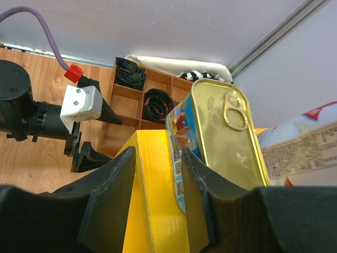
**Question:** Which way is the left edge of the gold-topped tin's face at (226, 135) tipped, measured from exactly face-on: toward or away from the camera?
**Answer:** toward

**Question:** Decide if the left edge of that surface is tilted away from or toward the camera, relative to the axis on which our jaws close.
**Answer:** toward

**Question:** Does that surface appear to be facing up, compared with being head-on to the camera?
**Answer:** yes

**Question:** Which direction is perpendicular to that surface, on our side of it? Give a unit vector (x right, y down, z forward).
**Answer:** [0.40, -0.35, -0.85]

